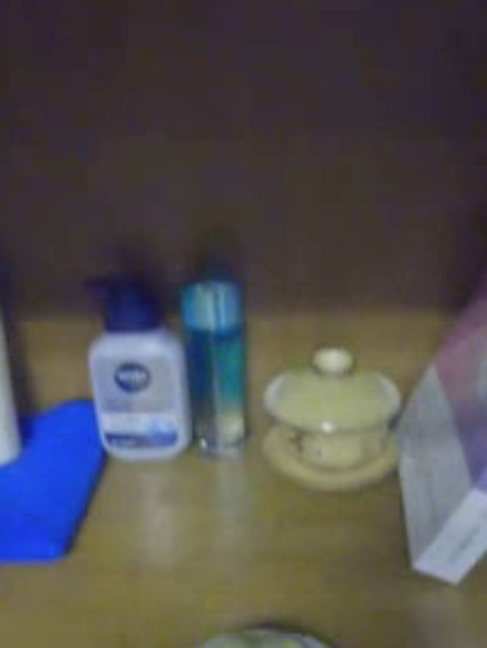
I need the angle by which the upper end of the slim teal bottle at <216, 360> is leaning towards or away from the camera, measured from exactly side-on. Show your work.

Ends: upper <208, 266>; lower <223, 455>
Axis, lower to upper (right, down, forward): (-0.04, -0.86, -0.50)
Result: towards the camera by 34°

